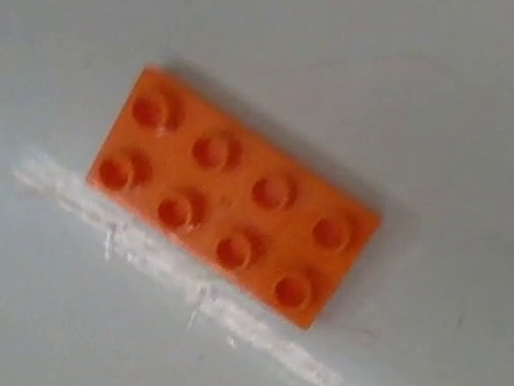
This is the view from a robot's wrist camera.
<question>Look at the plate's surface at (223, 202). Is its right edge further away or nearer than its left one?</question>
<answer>Nearer.</answer>
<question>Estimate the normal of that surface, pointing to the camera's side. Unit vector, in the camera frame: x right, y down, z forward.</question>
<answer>x=-0.26, y=0.04, z=-0.96</answer>
